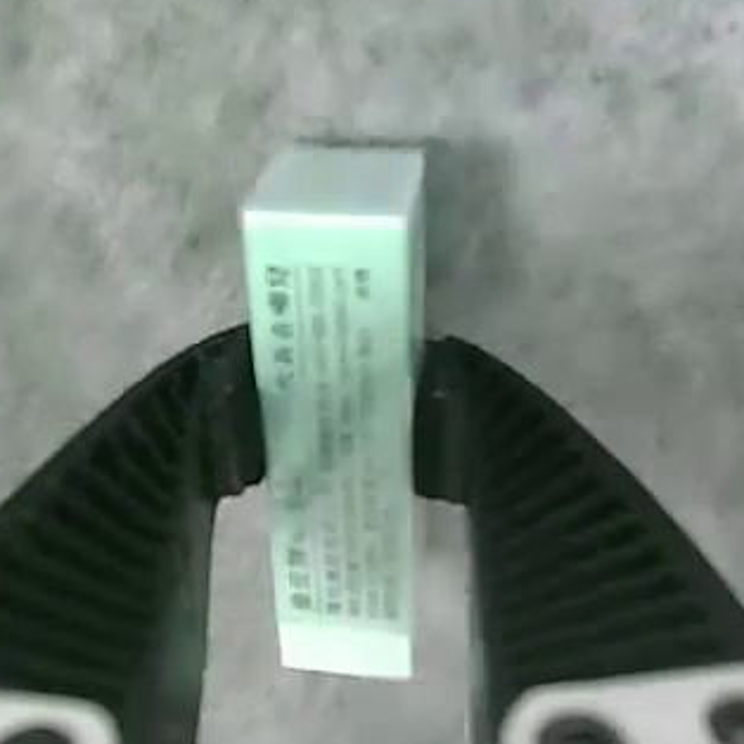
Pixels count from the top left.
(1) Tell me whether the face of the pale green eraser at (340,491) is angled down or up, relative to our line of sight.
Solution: down
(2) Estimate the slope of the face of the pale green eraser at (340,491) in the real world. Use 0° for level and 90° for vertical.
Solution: 5°
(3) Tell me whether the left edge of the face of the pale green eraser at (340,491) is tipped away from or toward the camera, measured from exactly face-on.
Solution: away from the camera
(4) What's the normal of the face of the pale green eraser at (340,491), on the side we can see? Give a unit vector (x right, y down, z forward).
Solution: x=-0.15, y=0.59, z=-0.79
